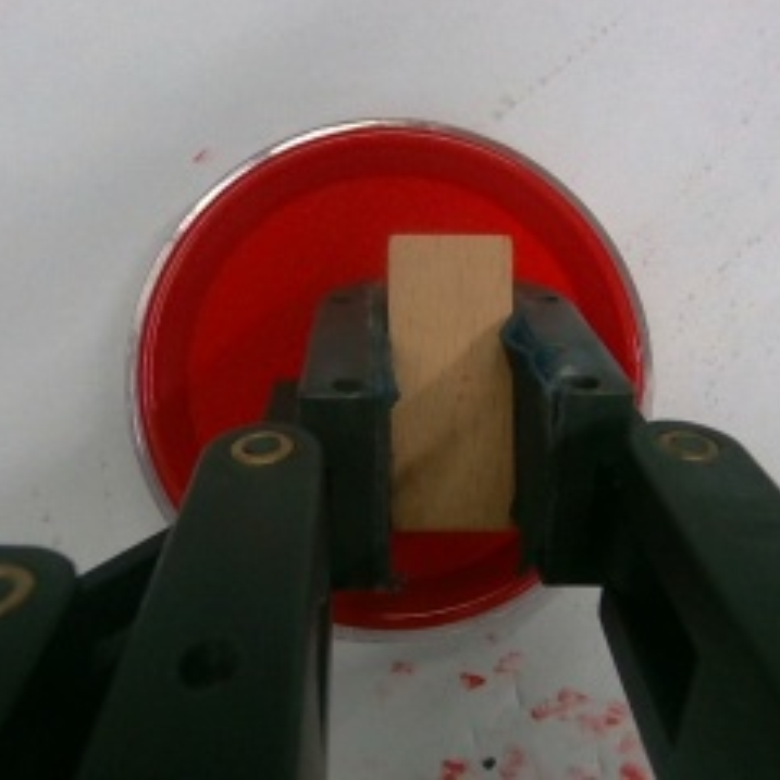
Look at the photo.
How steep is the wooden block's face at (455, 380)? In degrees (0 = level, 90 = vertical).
10°
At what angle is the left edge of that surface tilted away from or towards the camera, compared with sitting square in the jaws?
away by 1°
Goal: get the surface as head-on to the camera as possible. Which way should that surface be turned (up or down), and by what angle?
turn it up by 5°
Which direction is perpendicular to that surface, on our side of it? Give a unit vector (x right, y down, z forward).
(-0.03, 0.11, -0.99)
